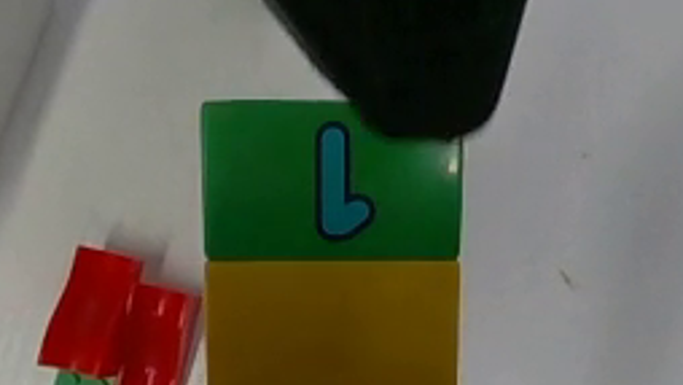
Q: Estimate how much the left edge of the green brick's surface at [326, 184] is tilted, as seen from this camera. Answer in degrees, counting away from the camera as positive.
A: -1
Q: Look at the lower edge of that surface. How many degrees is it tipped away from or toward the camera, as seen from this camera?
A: 4 degrees away.
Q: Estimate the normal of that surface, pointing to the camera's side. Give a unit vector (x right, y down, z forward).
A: x=0.03, y=0.07, z=-1.00
